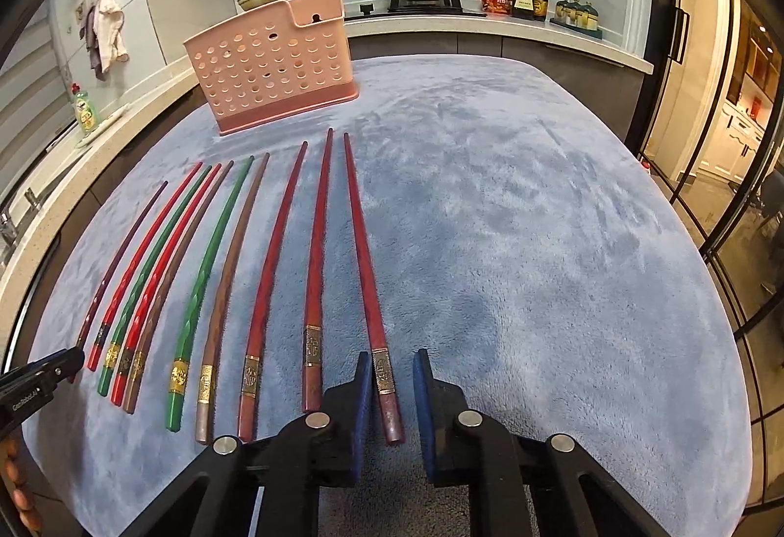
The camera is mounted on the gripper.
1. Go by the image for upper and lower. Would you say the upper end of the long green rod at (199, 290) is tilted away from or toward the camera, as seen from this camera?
Away.
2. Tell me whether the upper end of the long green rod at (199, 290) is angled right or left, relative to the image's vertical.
Right.
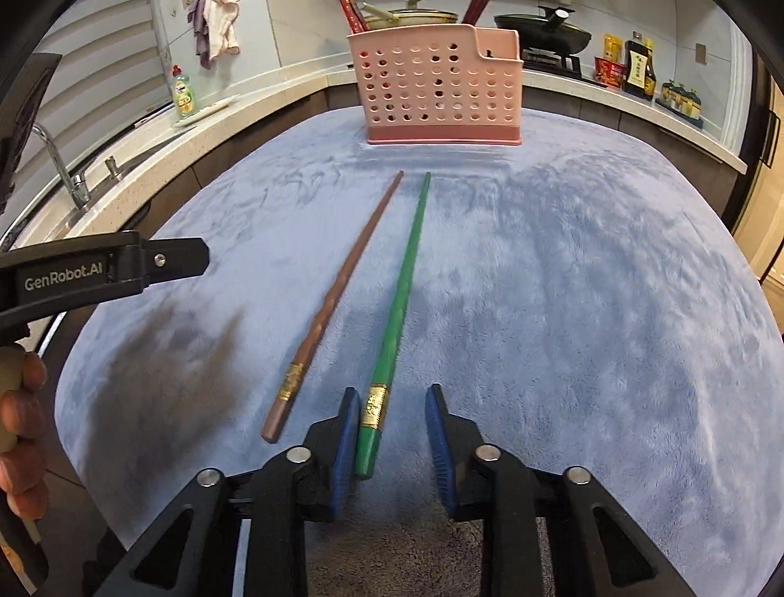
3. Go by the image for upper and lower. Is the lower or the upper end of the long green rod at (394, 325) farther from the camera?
Upper.
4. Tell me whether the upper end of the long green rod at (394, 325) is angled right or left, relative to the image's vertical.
Right.
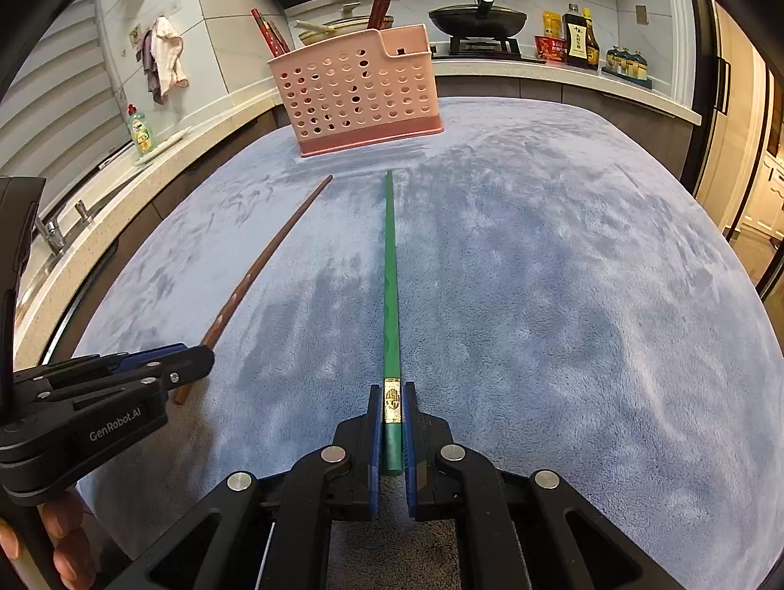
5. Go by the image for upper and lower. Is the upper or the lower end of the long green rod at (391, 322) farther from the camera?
Upper.
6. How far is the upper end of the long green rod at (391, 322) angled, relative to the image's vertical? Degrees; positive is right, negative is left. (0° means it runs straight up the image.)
-1
